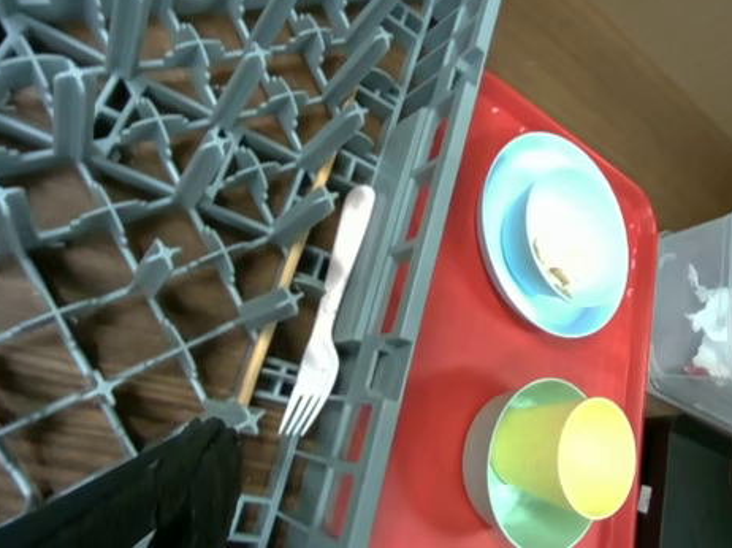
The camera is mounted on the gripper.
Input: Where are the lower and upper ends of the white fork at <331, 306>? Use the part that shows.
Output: <300, 437> and <360, 184>
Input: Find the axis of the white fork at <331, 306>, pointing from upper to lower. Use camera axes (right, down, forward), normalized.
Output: (-0.19, 0.90, -0.39)
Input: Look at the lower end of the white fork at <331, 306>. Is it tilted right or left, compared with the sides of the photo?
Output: left
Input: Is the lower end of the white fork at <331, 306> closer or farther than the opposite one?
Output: closer
